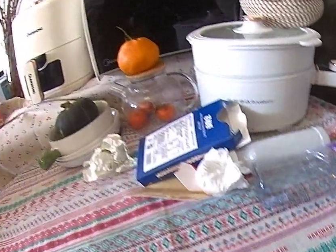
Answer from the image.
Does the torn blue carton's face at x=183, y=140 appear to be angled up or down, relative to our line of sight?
Up.
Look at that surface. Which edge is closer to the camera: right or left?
Right.
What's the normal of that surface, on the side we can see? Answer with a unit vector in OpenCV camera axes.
x=-0.51, y=-0.62, z=-0.59
